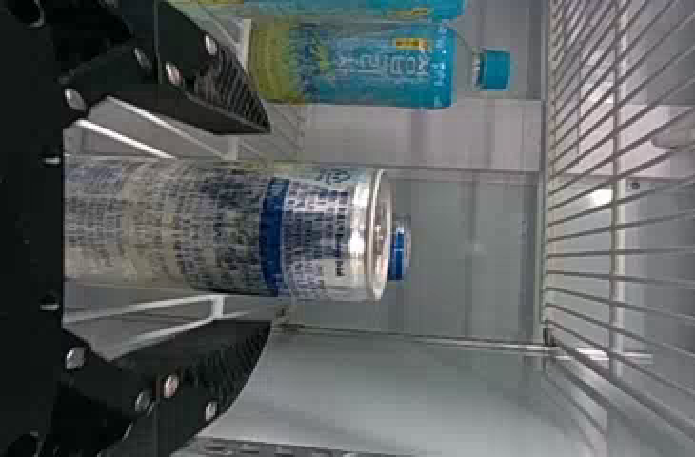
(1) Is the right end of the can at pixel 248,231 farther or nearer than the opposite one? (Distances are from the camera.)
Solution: nearer
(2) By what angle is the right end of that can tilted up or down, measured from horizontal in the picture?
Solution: down by 3 degrees
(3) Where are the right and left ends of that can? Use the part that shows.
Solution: 391,239 and 63,221
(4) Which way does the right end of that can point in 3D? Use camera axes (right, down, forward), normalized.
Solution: (0.98, 0.05, -0.20)
